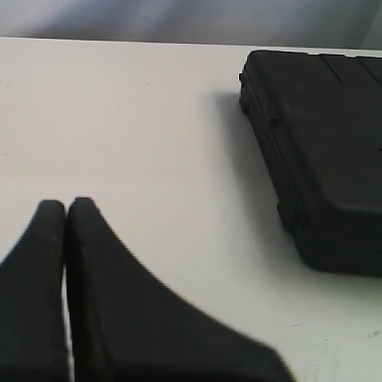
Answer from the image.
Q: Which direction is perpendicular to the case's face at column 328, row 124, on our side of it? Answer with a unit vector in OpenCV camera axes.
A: x=0.18, y=-0.76, z=-0.63
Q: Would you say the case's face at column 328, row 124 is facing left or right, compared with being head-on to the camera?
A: right
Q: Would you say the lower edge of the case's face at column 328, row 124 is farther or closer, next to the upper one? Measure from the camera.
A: closer
